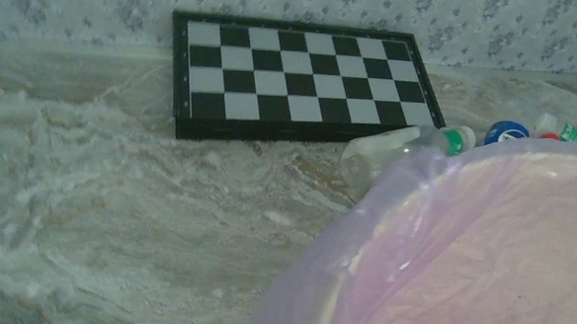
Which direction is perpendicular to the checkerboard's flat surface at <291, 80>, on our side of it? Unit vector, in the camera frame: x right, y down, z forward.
(0.18, -0.56, -0.81)
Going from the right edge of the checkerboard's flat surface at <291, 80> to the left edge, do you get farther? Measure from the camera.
No.
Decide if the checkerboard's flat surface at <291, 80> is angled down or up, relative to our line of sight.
Up.
